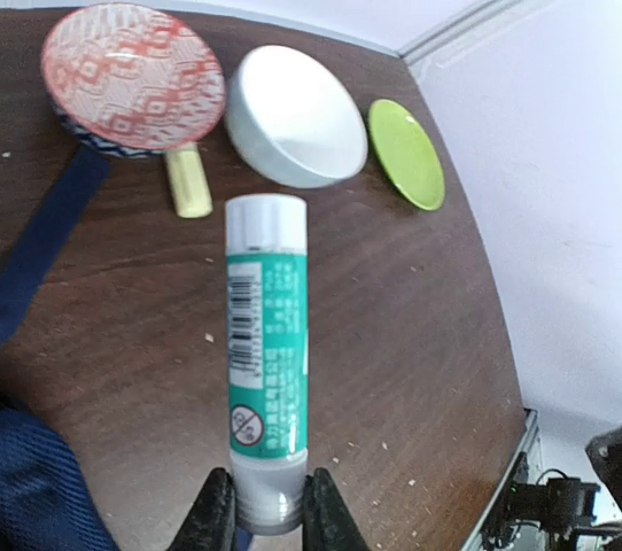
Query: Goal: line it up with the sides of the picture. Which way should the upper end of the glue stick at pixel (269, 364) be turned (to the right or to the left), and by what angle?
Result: 0°.
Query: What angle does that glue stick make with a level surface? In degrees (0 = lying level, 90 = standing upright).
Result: 11°.
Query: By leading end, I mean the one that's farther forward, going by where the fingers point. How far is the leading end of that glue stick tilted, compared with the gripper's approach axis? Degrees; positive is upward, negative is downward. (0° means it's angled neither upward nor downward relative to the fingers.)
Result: 65
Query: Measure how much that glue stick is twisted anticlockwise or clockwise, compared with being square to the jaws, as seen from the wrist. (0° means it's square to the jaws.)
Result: 0°.
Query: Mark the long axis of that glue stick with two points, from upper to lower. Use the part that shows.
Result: (268, 194) and (268, 534)
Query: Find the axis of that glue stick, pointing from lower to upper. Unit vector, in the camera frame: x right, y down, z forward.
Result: (0.00, -1.00, 0.04)
